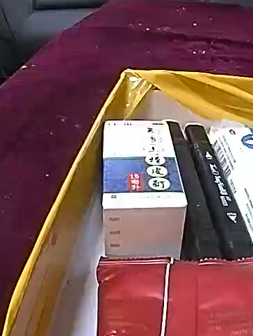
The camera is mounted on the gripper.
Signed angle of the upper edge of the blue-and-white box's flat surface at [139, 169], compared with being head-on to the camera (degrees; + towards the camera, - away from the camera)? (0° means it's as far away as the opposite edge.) -57
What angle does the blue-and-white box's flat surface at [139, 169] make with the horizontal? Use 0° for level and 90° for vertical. 0 deg
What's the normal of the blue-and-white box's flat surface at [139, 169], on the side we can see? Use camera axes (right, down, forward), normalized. [-0.03, -0.84, -0.54]
